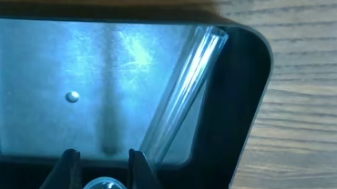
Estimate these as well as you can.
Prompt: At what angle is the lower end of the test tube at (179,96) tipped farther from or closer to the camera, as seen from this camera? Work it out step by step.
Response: Ends: lower (145,165); upper (214,26)
Axis, upper to lower (right, down, forward): [-0.38, 0.81, 0.44]
Result: 27 degrees farther.

